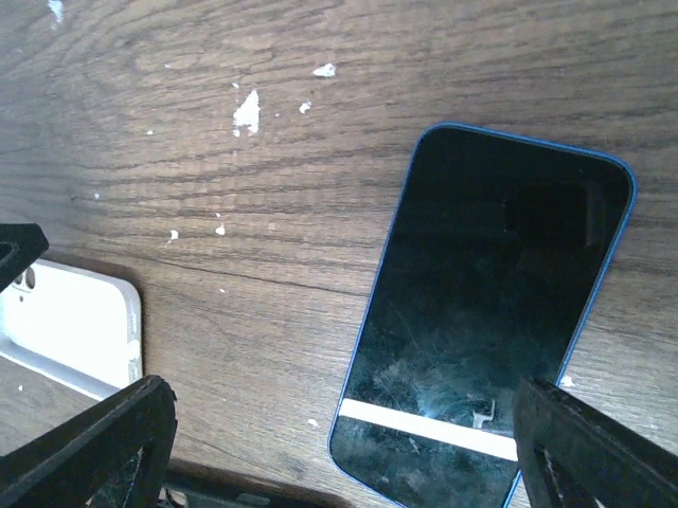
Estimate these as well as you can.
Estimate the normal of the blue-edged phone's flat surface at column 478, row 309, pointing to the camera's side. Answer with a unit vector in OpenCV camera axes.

(-0.44, 0.08, -0.90)

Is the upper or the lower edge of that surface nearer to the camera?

the upper edge

